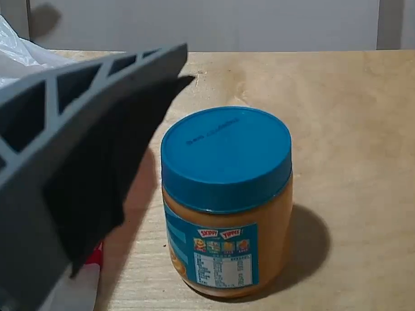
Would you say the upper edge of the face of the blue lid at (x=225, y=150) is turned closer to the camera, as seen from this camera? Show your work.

Normal (right, down, forward): [-0.06, -0.78, -0.62]
Result: No.

